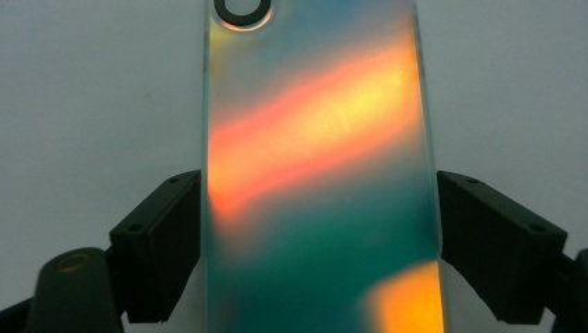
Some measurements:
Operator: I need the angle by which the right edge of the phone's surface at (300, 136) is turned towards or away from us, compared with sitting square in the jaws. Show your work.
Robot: Normal (right, down, forward): [0.06, -0.13, -0.99]
Line between the fingertips: [1.00, 0.00, 0.00]
Result: Away by 3 degrees
